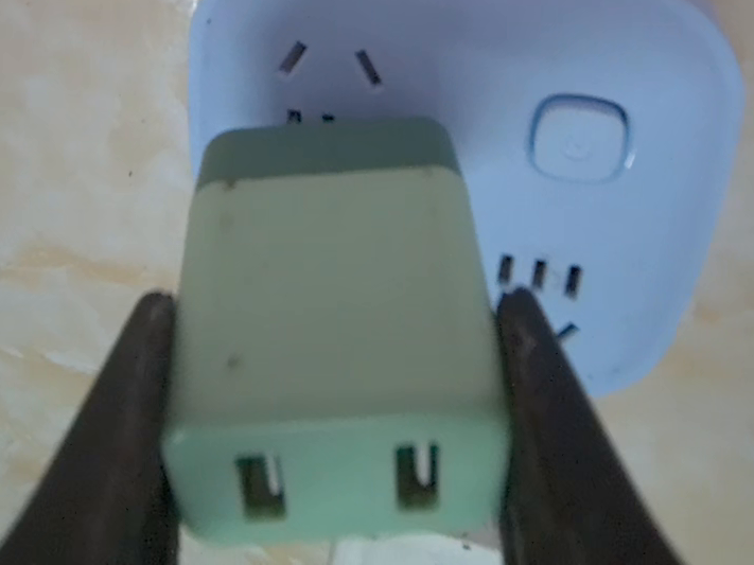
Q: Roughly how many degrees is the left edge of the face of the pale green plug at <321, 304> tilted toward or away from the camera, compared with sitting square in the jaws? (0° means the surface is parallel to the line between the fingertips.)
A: 5° away
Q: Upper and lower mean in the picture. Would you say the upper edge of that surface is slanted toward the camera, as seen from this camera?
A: No
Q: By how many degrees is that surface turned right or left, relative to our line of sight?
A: 7° left
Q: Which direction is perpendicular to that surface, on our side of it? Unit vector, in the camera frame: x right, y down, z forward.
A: (-0.05, -0.58, -0.81)
